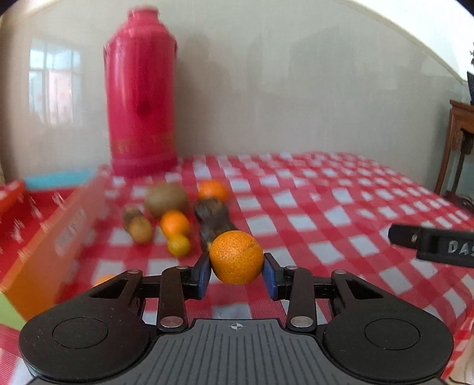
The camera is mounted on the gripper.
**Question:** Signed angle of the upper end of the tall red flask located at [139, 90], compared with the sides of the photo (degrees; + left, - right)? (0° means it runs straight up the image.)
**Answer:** 1

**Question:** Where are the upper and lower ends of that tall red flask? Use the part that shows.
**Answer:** [142, 7] and [146, 175]

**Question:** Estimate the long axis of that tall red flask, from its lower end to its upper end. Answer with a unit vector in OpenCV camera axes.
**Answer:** [0.04, -0.89, -0.46]

